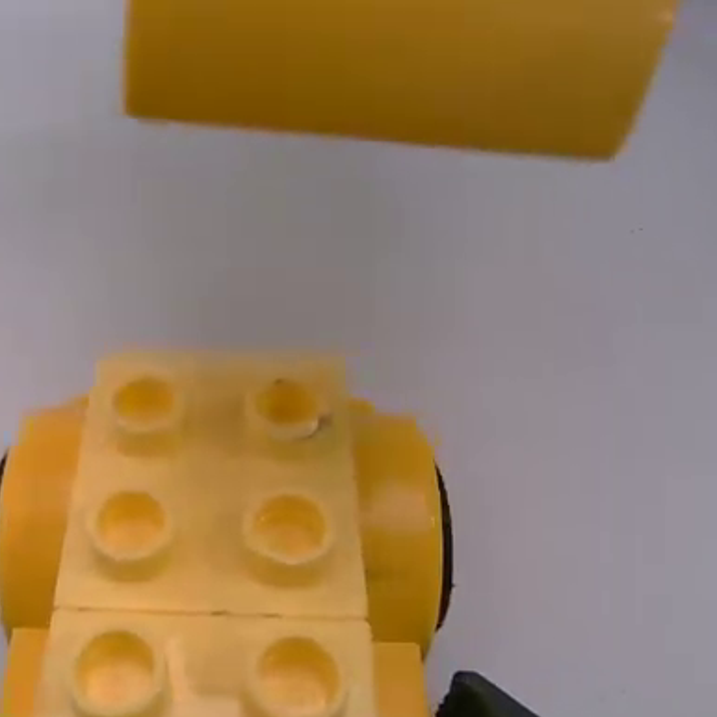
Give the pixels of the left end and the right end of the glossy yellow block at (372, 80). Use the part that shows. (126, 72) and (651, 90)
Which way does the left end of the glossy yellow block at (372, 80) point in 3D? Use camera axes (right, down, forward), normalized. (-0.99, -0.11, -0.06)
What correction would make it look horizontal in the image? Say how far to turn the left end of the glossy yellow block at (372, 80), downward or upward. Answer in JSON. {"turn": "down", "degrees": 2}
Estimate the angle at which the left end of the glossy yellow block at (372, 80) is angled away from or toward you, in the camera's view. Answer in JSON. {"direction": "toward", "degrees": 2}
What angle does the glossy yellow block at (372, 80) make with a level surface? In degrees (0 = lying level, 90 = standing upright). 1 degree.
